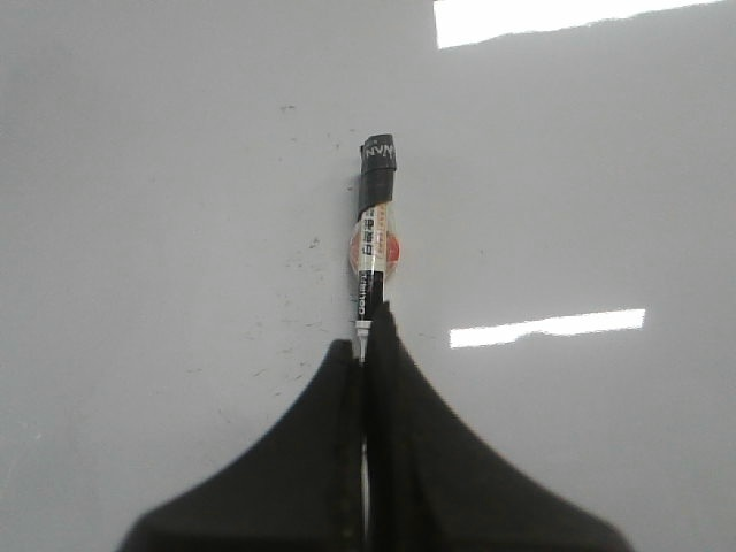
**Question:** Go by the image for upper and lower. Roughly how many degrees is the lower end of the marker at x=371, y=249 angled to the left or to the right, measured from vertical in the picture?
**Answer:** to the left by 4°

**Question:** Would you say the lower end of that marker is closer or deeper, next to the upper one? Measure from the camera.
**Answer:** closer

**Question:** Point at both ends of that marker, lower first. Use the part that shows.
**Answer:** x=363, y=364 and x=380, y=134

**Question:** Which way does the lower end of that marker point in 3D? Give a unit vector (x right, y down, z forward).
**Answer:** (-0.07, 0.99, -0.11)

